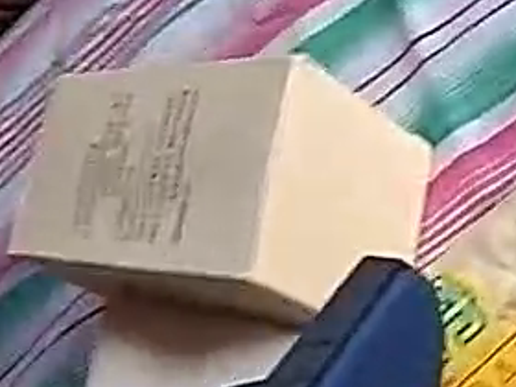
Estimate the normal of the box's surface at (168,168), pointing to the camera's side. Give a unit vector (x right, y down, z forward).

x=-0.68, y=-0.32, z=-0.66

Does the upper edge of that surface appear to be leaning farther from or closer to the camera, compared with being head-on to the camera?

farther

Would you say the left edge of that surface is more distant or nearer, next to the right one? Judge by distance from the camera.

more distant

